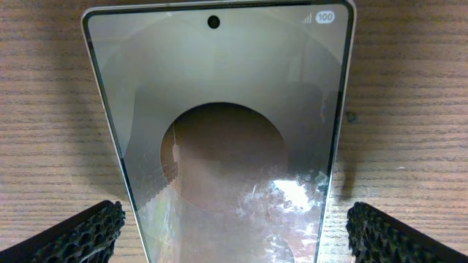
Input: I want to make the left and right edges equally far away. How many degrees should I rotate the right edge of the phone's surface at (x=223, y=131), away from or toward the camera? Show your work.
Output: Normal (right, down, forward): (-0.03, 0.41, -0.91)
Result: Turn it 5° away from the camera.
